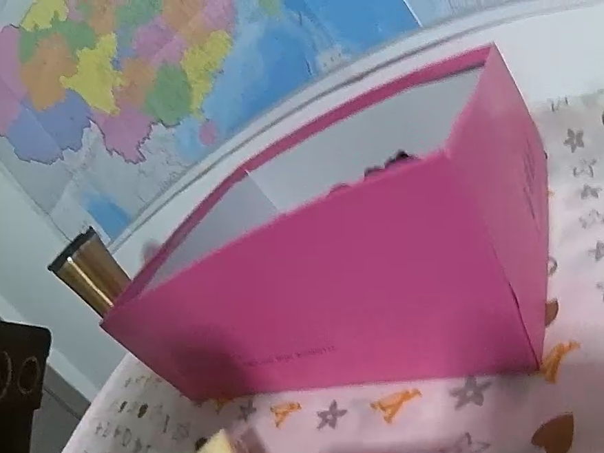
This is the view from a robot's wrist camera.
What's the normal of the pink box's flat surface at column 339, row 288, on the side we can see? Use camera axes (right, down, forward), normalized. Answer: x=-0.40, y=0.57, z=-0.72
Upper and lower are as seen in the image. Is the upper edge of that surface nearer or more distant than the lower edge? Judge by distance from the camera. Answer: nearer
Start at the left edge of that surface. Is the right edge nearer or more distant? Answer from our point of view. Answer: nearer
